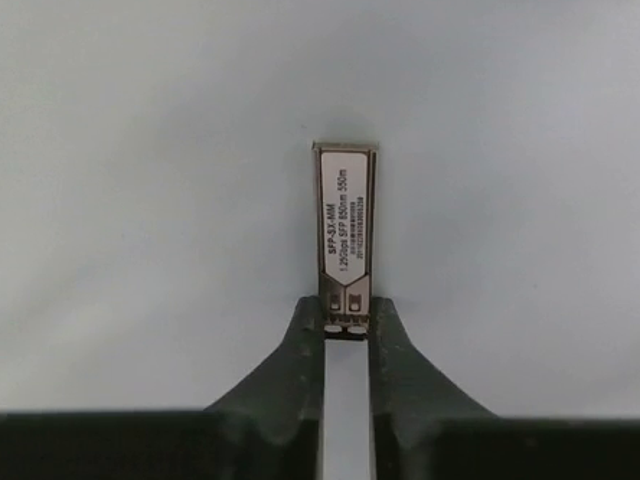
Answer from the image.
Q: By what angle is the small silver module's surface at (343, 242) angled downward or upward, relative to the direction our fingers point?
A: 15 deg up
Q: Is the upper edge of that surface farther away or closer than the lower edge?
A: Closer
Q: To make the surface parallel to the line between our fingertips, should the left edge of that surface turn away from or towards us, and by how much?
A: Turn it 4 deg towards us
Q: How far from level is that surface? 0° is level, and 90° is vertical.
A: 3 deg
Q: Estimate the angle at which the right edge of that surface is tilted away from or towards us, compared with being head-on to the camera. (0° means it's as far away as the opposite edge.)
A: 6 deg towards
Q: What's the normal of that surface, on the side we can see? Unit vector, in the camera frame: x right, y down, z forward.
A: x=-0.12, y=0.57, z=-0.81
